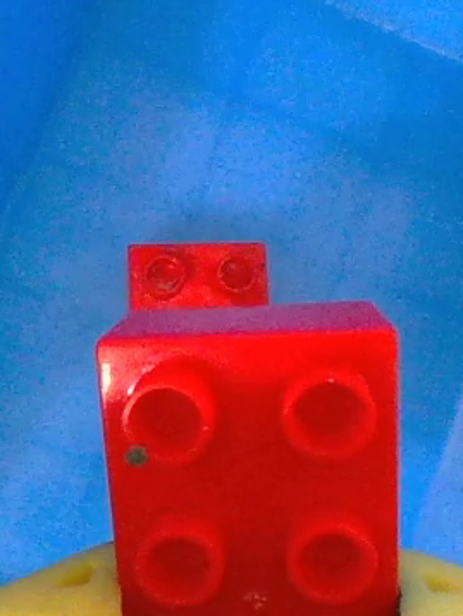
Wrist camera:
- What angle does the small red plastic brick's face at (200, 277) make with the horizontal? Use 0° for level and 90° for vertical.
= 1 deg
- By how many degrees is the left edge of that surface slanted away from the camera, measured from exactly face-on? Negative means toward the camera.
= -4
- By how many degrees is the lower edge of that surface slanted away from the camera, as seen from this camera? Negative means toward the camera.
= -7
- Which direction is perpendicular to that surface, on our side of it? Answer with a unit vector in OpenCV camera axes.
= (0.11, -0.08, -0.99)
